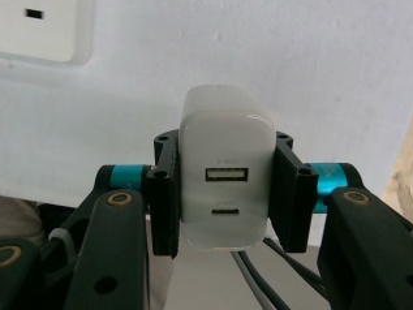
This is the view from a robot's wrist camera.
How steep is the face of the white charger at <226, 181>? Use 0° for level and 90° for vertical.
3°.

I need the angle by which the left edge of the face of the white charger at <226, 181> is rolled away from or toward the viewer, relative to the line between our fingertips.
1° toward the viewer.

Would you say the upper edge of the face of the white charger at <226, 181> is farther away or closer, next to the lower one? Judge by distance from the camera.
Closer.

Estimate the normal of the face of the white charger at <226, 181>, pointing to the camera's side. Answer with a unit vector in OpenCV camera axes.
[0.06, 0.30, -0.95]

